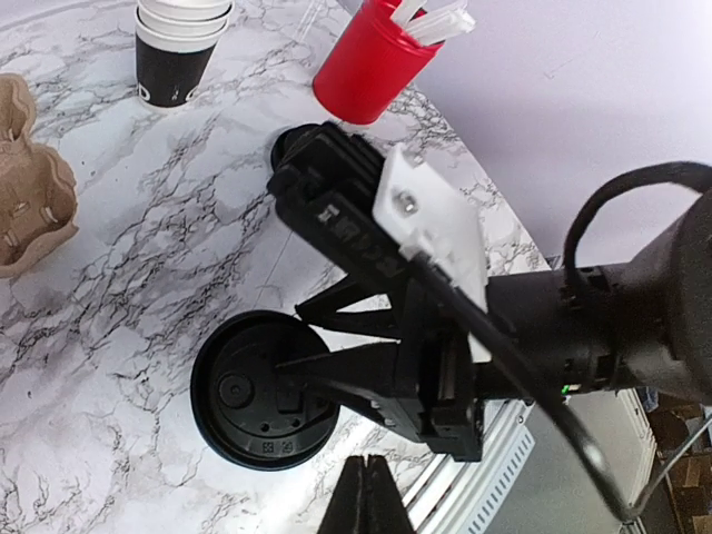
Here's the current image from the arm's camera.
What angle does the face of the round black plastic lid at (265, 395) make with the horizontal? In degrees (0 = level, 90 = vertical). 3°
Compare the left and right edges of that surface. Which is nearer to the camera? left
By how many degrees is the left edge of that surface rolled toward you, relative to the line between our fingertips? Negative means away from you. 29
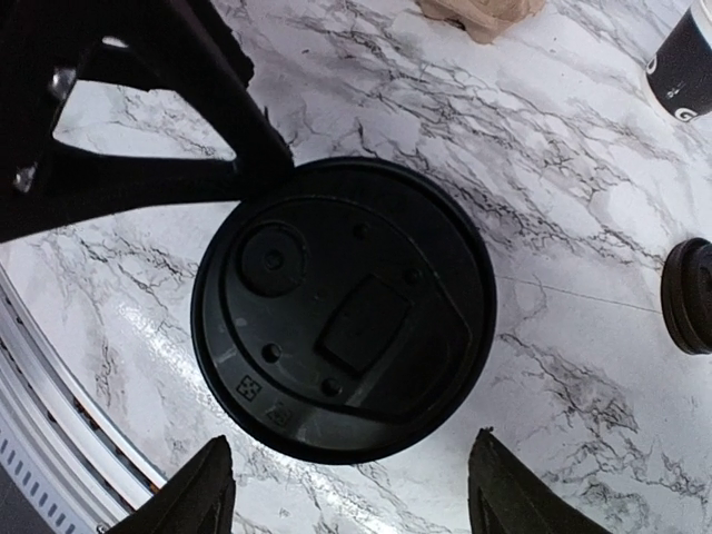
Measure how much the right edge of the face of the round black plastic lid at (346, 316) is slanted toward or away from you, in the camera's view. toward by 5°
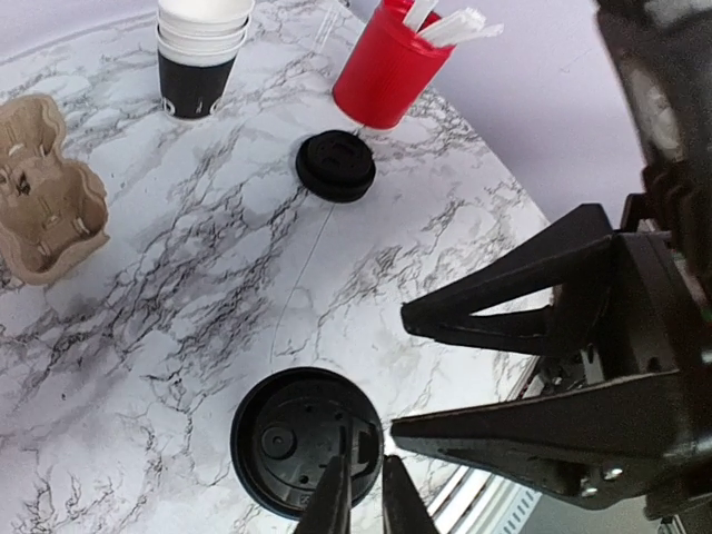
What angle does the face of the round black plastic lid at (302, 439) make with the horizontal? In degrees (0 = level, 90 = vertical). 7°
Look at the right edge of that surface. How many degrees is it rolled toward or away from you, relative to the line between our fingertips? away by 20°
